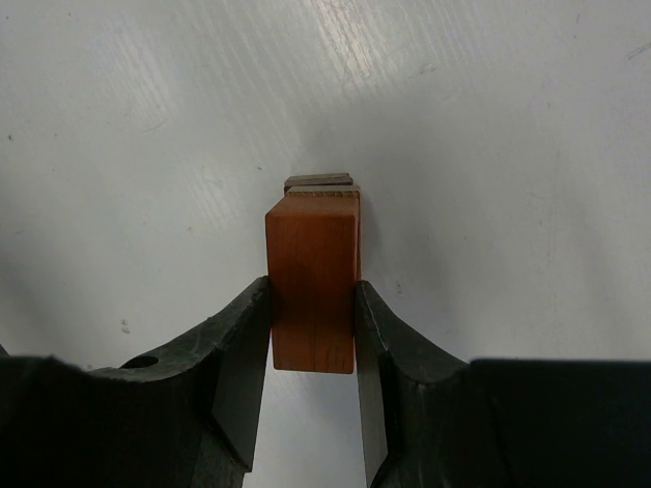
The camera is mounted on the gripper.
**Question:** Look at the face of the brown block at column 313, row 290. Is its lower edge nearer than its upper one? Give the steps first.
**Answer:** Normal (right, down, forward): (-0.12, 0.26, -0.96)
Result: Nope.

